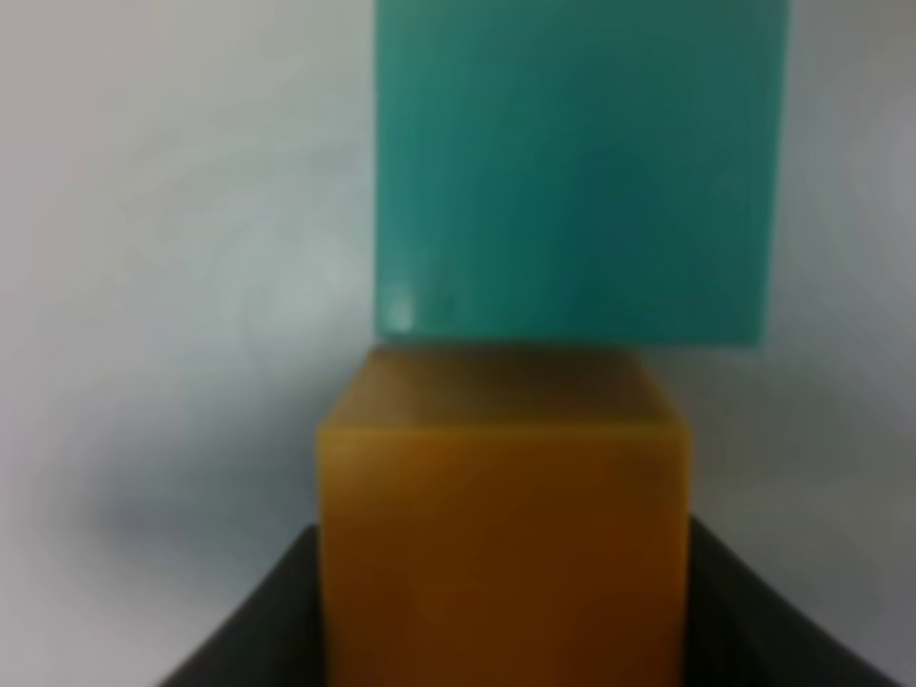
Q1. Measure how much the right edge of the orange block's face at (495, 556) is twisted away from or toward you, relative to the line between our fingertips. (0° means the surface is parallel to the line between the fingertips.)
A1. 1 degree toward

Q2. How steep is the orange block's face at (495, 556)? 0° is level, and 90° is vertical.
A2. 6 degrees

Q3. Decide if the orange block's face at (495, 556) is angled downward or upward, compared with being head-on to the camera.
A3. down

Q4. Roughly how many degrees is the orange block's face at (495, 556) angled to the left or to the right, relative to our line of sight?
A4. 3 degrees right

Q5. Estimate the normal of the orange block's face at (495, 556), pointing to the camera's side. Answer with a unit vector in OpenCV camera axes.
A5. [0.01, 0.21, -0.98]

